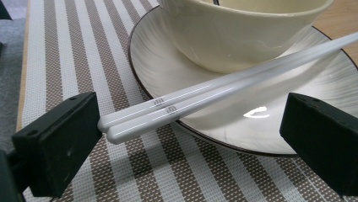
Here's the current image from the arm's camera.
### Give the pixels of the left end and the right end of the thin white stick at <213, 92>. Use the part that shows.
<104, 138> and <357, 33>

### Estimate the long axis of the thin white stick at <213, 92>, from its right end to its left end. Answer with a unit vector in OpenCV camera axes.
x=-0.86, y=0.35, z=-0.37

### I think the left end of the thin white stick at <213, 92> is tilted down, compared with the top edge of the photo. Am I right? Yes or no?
yes

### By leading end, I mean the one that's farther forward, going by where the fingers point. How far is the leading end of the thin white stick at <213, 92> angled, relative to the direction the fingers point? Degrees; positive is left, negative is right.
-62

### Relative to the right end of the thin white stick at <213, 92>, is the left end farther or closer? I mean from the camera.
closer

